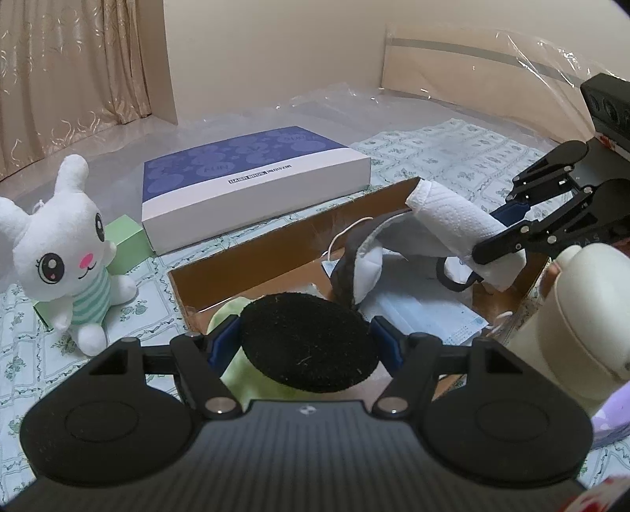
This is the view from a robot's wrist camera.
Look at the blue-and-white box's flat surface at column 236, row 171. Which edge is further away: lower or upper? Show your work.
Normal (right, down, forward): (-0.02, -0.77, -0.64)
Result: Upper
